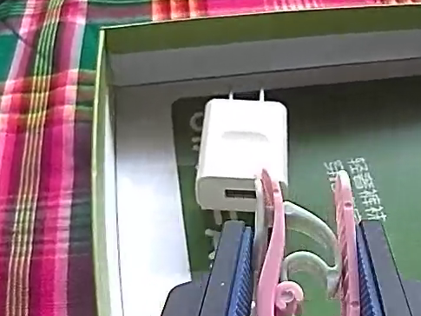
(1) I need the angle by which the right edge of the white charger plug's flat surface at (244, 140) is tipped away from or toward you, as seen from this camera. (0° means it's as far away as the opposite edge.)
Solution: away from me by 5°
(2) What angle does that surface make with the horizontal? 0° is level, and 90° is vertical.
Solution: 3°
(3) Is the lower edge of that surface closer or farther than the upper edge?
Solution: closer
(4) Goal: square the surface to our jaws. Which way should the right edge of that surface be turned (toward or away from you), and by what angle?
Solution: turn it toward me by 7°
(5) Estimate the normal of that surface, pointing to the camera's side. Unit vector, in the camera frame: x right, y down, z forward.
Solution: (0.01, -0.60, -0.80)
